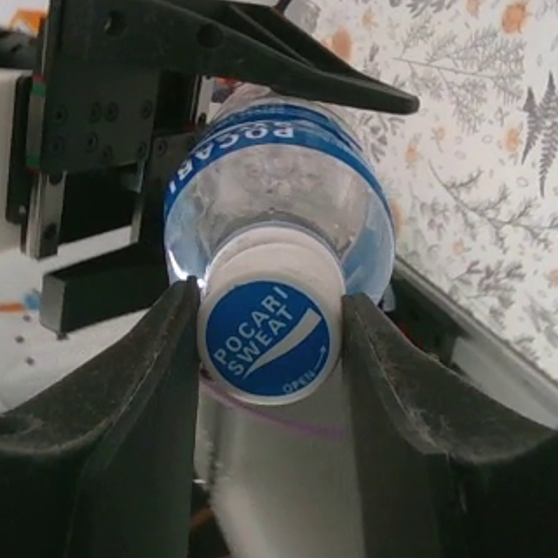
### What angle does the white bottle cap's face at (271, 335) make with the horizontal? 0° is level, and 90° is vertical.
63°

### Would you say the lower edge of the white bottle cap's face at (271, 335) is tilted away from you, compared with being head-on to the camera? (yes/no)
yes

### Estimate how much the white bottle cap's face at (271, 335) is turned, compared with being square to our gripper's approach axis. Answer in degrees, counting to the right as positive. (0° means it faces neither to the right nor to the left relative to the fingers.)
-4

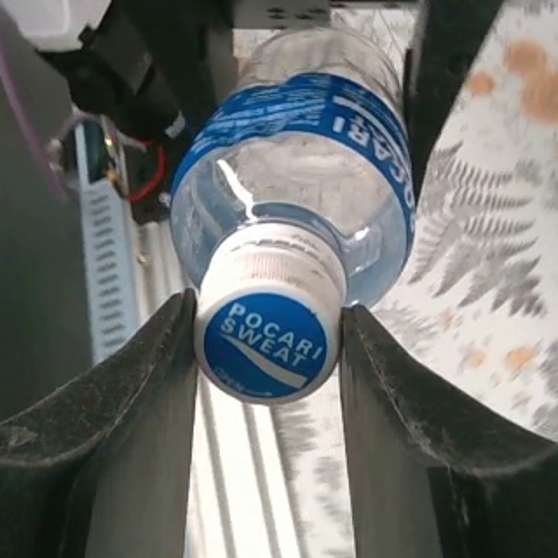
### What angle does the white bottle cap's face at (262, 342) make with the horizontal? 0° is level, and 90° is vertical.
46°

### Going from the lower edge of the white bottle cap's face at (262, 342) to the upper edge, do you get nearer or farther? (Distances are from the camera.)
nearer

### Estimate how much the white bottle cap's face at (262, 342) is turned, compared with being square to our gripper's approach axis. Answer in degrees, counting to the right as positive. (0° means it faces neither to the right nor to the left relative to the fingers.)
-5

